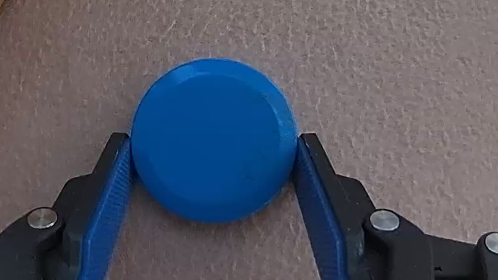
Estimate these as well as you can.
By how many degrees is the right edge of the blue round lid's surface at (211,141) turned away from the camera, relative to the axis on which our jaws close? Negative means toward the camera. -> -1
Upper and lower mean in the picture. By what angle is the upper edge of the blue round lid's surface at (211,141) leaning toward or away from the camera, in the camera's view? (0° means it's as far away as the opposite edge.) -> 1 deg away from the camera
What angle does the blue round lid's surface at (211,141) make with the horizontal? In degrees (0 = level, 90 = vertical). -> 2 deg
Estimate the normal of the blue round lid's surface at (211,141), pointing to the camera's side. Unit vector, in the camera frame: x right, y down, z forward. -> x=0.08, y=-0.02, z=-1.00
